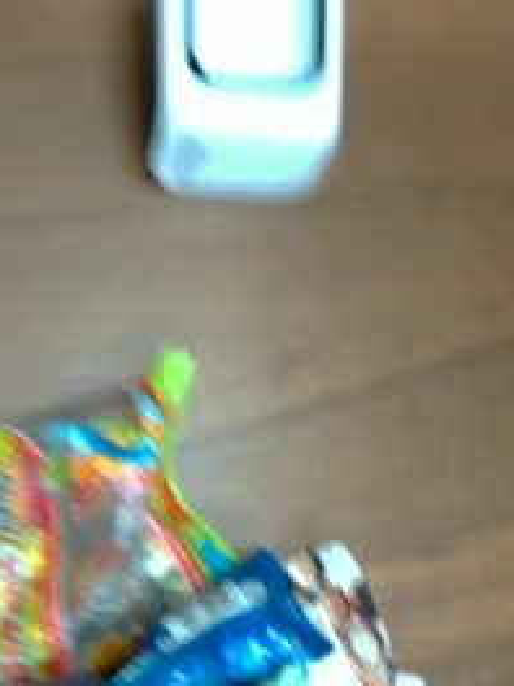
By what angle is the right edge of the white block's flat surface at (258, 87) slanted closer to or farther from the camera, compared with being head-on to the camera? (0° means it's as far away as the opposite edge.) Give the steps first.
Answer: Normal (right, down, forward): (0.29, 0.05, -0.96)
Result: 18 degrees farther
